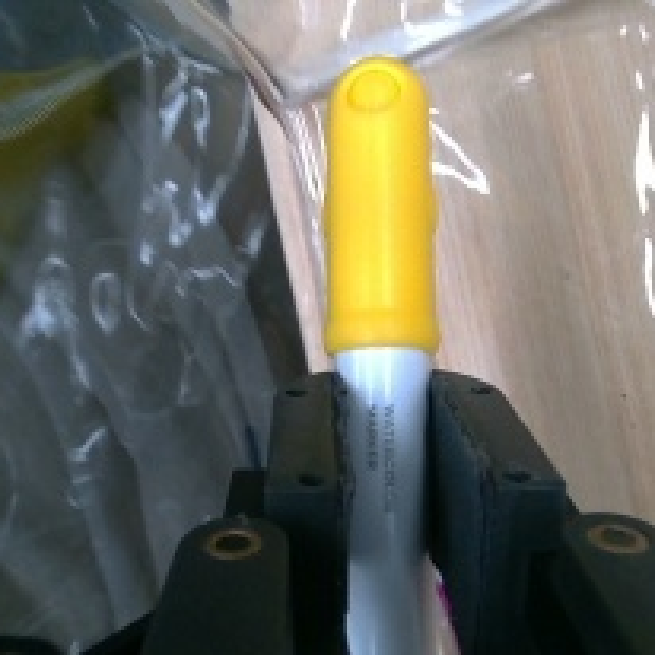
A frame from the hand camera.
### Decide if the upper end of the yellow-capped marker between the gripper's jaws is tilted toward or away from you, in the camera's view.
Away

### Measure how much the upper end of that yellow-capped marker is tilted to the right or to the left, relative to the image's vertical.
Left by 1°

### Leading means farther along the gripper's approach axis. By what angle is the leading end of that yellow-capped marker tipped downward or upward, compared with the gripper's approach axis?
Up by 68°

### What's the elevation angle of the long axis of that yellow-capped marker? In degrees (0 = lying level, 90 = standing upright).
10°

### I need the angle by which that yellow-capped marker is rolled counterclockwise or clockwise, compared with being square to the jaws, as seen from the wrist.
CCW by 1°

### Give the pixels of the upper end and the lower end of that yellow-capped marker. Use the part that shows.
(380, 58) and (385, 353)

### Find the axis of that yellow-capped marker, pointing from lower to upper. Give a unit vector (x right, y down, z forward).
x=-0.01, y=-0.99, z=0.16

